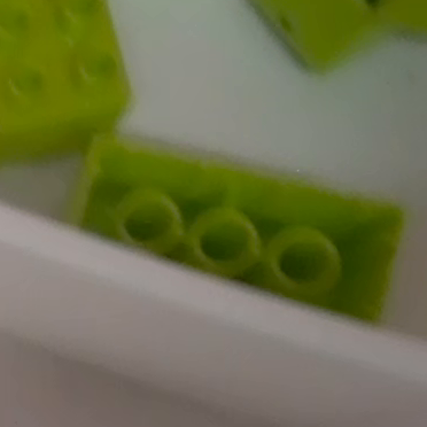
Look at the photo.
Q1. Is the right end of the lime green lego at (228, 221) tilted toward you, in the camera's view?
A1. nope

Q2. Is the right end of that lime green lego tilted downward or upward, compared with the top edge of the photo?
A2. down

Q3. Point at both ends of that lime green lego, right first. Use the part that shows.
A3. (407, 274) and (77, 176)

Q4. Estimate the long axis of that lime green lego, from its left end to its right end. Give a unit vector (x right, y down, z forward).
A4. [0.89, 0.37, 0.26]

